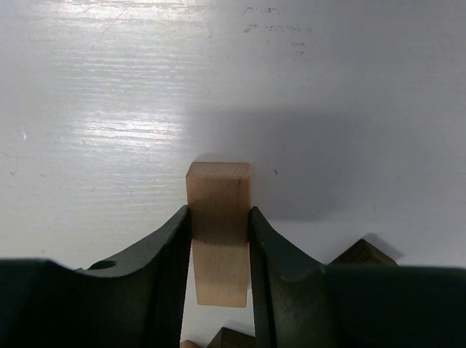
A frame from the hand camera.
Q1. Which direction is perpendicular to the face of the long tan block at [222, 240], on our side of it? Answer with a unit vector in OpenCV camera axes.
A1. (-0.08, 0.46, -0.88)

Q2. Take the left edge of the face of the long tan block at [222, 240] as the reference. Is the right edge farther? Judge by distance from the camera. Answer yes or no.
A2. No

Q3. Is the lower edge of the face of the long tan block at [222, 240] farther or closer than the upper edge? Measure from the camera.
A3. Farther

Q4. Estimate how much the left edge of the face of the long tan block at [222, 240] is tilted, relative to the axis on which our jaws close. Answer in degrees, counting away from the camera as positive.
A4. 4

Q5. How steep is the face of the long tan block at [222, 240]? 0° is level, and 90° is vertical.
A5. 3 degrees

